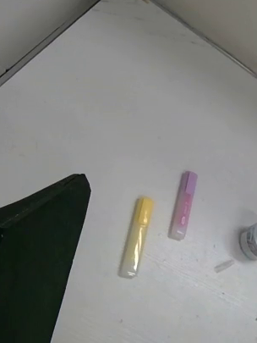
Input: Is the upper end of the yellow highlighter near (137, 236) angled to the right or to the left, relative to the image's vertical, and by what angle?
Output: 14° right
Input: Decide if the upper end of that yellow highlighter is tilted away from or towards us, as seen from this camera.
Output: away
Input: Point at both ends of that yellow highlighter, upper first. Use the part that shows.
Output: (147, 197) and (126, 277)
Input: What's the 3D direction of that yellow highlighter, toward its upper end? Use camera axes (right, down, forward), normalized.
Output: (0.26, -0.90, 0.36)
